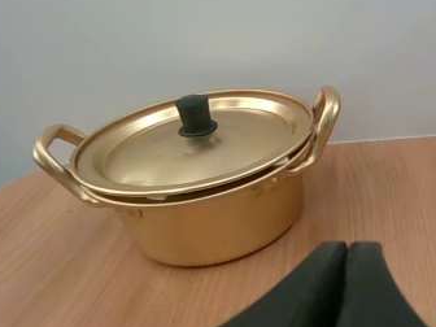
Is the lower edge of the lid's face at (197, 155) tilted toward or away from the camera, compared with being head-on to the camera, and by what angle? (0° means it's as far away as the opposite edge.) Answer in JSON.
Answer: {"direction": "toward", "degrees": 64}
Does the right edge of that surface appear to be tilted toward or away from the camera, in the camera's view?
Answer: Toward
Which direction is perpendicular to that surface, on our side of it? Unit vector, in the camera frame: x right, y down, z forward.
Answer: (-0.20, -0.87, -0.44)
